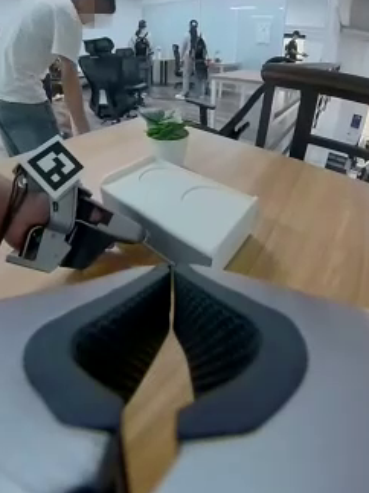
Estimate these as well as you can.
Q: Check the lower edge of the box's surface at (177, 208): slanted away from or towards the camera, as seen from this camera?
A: towards
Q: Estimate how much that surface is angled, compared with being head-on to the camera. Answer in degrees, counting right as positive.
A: -1
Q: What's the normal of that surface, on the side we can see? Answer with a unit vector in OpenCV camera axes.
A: [0.01, -0.64, -0.77]
